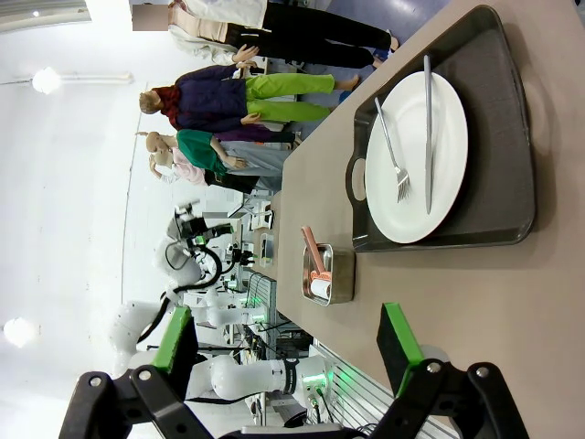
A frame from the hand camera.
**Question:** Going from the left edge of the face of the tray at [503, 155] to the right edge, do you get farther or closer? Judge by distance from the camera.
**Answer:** Closer.

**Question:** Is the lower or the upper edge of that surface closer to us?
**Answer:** Lower.

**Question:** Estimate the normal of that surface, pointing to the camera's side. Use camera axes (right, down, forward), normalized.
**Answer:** (-0.94, -0.08, -0.34)

